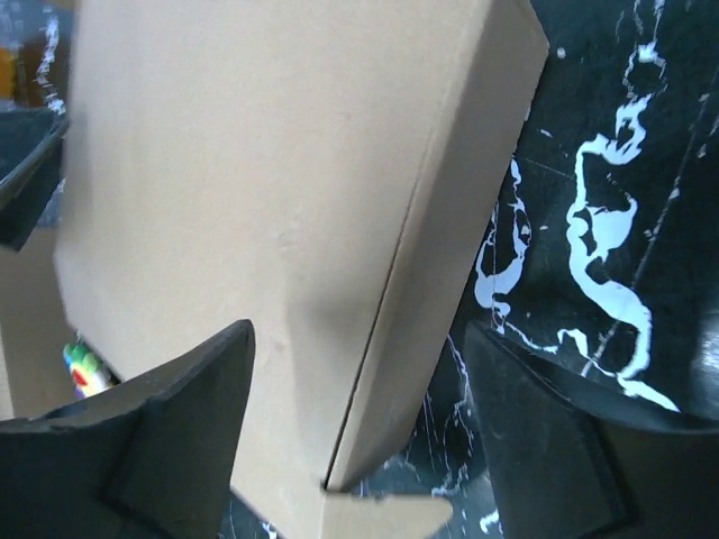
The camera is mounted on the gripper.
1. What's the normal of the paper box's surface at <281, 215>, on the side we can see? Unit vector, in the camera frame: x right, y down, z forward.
[-0.60, 0.08, -0.80]
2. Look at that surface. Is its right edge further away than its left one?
Nope.
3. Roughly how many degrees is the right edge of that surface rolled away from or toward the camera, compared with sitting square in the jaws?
36 degrees toward.
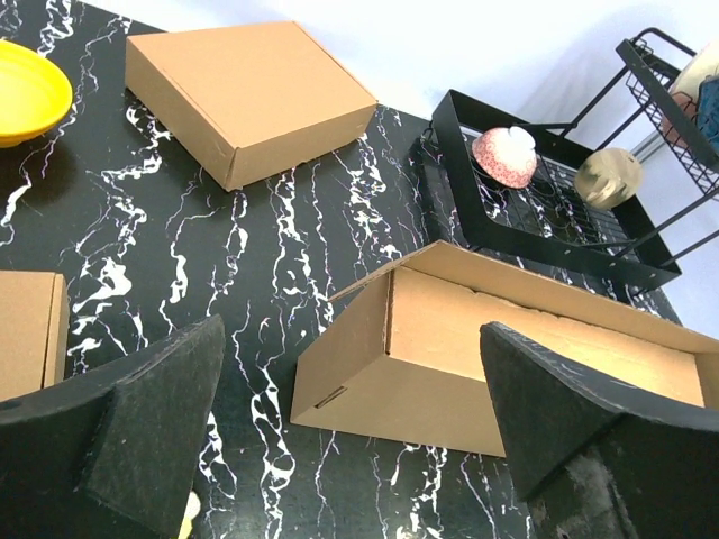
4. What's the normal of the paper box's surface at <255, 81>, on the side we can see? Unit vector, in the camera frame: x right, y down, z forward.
[0.42, -0.54, -0.73]
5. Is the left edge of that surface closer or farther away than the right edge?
Closer.
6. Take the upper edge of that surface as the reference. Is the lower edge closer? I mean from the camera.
Yep.
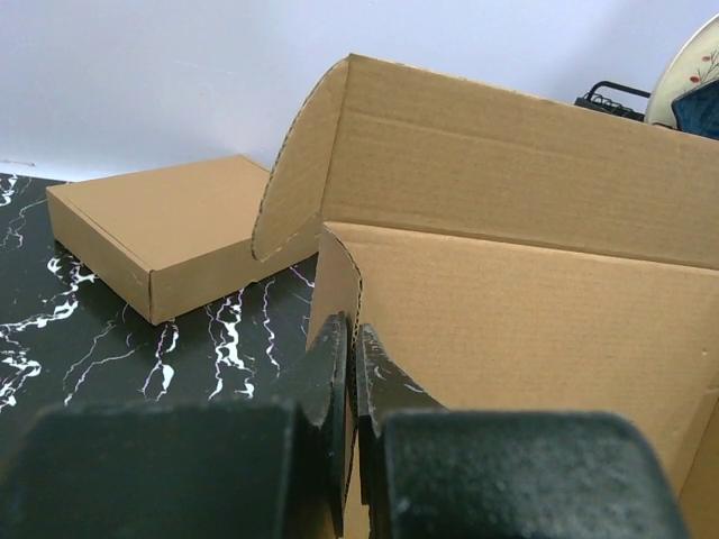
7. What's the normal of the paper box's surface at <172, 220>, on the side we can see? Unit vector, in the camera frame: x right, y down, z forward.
[0.24, -0.80, -0.55]
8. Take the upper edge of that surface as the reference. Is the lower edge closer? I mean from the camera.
Yep.
